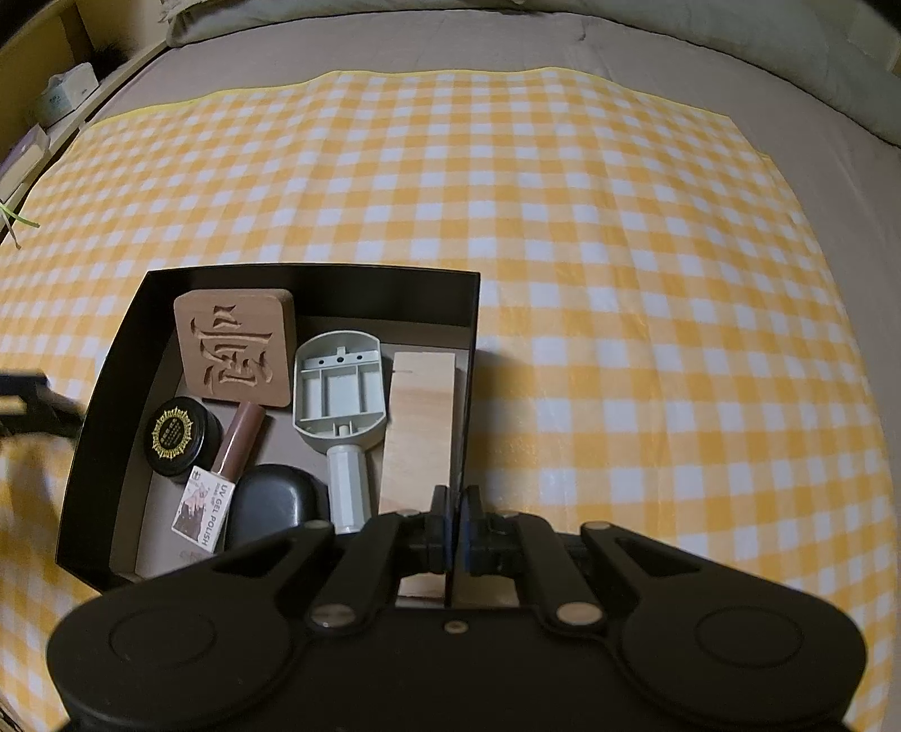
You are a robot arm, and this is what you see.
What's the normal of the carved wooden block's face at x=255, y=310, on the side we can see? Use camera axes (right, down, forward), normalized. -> x=-0.07, y=0.35, z=-0.93
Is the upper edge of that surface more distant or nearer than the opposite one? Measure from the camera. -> nearer
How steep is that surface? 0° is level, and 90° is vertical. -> 47°
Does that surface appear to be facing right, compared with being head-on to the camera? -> no
